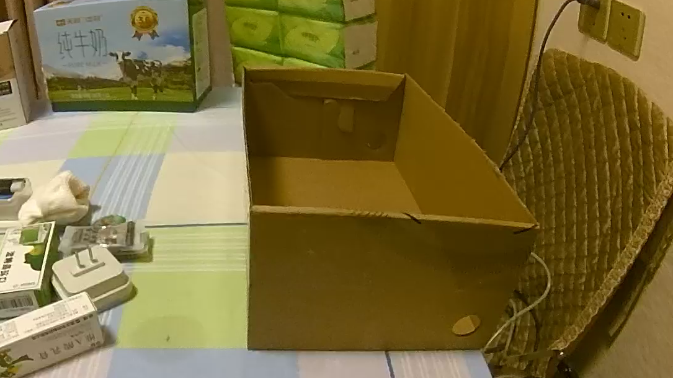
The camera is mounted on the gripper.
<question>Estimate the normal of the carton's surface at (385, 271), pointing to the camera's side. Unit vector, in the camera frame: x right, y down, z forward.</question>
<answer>[0.16, 0.50, -0.85]</answer>
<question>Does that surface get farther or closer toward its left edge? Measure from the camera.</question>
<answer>closer</answer>
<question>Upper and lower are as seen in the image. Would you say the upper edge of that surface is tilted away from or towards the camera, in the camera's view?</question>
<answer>towards</answer>
